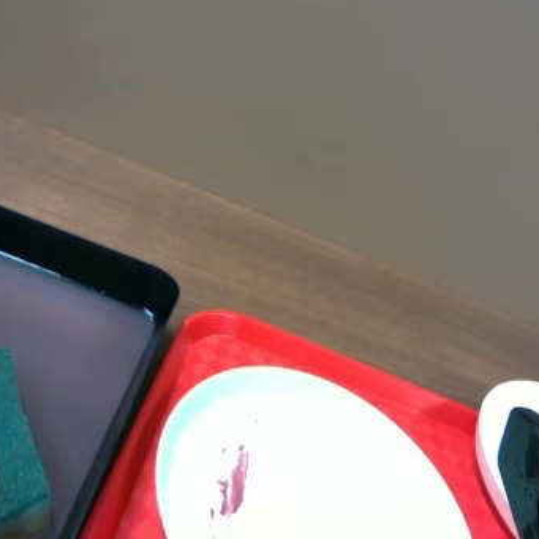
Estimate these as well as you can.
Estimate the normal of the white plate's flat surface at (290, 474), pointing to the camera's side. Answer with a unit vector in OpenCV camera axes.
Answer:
x=0.38, y=-0.78, z=-0.49
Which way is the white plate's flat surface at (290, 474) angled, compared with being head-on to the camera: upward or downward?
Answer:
up
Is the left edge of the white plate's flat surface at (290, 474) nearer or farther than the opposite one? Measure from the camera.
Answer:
nearer
